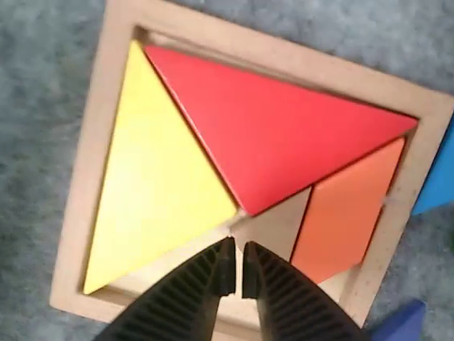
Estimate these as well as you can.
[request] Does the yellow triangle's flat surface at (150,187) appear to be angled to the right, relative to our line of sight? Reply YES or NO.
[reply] NO
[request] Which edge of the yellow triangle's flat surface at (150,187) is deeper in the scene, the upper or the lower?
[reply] The lower edge.
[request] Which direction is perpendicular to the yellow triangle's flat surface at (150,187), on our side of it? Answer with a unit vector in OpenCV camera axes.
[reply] (-0.11, 0.17, -0.98)
